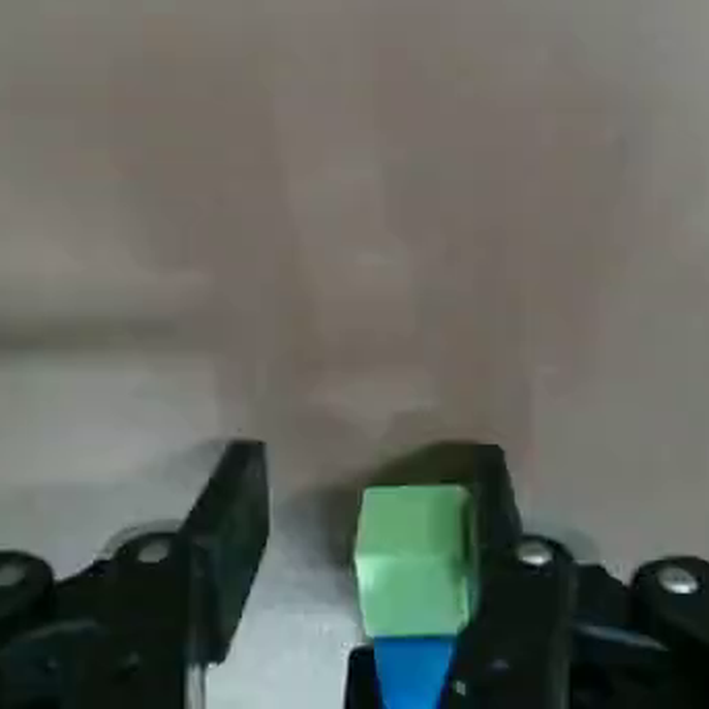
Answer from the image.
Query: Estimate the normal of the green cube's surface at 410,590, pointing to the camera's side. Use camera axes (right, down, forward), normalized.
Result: [-0.13, 0.36, -0.93]
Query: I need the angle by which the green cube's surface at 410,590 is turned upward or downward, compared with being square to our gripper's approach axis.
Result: downward by 4°
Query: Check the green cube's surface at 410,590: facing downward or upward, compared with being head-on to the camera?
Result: downward
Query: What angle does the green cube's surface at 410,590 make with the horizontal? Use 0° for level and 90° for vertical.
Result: 5°
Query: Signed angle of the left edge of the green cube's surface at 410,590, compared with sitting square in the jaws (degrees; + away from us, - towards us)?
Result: 3
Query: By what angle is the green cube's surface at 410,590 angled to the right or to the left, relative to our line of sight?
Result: to the left by 5°
